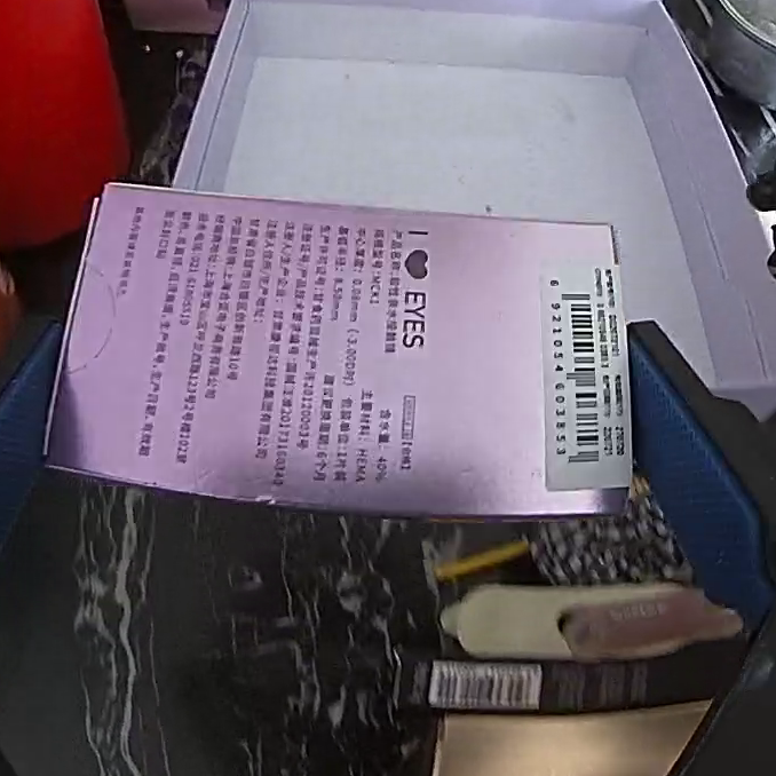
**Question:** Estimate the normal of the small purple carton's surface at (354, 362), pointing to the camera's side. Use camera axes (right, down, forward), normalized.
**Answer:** x=0.07, y=-0.17, z=-0.98

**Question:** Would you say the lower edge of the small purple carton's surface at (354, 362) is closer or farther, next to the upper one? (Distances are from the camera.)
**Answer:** closer

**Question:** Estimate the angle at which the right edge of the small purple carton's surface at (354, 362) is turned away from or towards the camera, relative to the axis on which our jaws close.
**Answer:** towards by 1°

